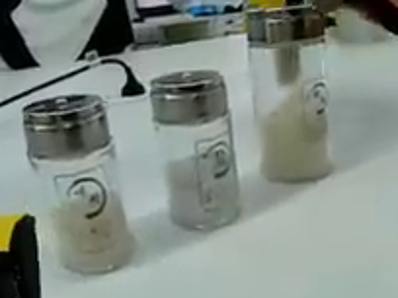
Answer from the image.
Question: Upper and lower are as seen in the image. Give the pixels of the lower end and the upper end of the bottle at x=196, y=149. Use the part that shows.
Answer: x=210, y=228 and x=185, y=70

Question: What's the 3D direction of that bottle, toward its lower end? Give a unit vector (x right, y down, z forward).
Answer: x=0.14, y=0.95, z=0.28

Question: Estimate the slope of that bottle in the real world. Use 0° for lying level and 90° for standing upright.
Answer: 86 deg

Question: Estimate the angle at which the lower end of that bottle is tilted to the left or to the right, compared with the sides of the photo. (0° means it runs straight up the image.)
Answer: Right by 9 deg

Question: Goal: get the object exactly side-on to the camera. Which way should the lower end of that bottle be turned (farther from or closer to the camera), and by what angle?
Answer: Turn it closer to the camera by 17 deg

